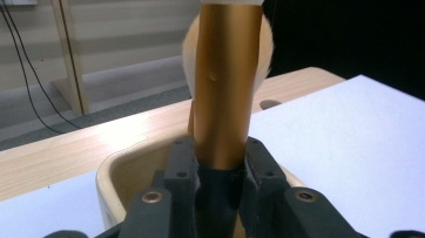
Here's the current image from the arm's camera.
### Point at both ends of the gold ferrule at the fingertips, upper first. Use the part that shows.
(229,4) and (217,167)

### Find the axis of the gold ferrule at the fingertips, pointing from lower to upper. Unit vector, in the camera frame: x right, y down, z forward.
(0.06, -0.97, -0.24)

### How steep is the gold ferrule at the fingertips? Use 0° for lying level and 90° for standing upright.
69 degrees

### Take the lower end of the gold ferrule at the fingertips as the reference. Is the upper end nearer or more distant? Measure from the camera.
nearer

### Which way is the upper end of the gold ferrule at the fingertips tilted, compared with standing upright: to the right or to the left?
left

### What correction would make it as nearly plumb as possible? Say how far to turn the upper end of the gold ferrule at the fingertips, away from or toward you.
turn it toward me by 20 degrees

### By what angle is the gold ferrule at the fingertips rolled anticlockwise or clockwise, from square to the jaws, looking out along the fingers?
clockwise by 2 degrees

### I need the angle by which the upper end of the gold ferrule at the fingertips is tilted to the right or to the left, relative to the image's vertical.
right by 4 degrees

